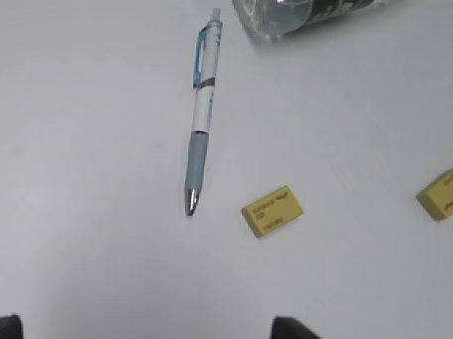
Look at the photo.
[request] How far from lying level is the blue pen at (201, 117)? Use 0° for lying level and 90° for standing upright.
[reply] 2°
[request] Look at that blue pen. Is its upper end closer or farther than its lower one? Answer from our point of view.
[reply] Farther
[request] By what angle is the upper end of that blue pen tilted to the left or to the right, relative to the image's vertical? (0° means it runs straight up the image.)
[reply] 5° right
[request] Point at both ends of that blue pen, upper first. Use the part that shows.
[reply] (211, 8) and (191, 216)
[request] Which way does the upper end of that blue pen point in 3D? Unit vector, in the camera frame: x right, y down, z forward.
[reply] [0.06, -0.94, 0.35]
